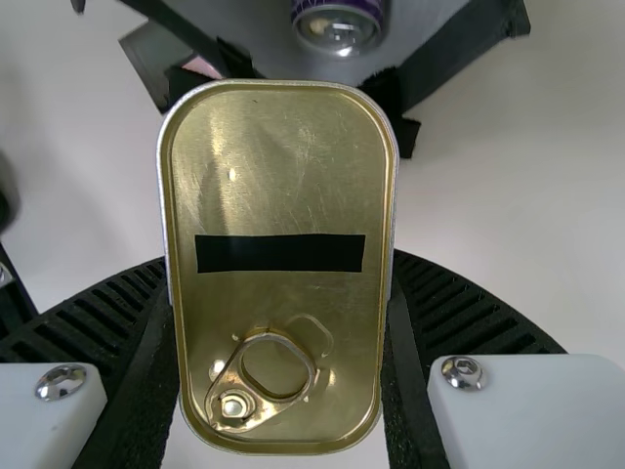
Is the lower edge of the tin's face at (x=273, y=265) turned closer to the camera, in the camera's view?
no
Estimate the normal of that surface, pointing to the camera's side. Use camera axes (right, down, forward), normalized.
[0.02, 0.17, -0.98]
